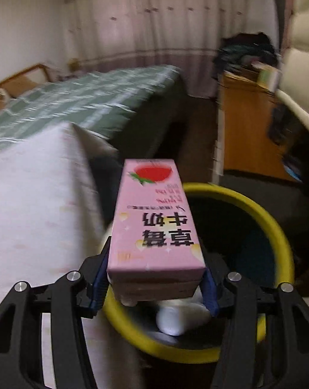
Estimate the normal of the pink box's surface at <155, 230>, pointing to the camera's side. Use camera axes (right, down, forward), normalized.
x=0.08, y=-0.85, z=-0.53
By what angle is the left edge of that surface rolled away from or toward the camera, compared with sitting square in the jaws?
4 degrees toward
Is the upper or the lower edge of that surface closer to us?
lower
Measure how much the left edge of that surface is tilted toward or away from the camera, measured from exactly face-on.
7 degrees toward
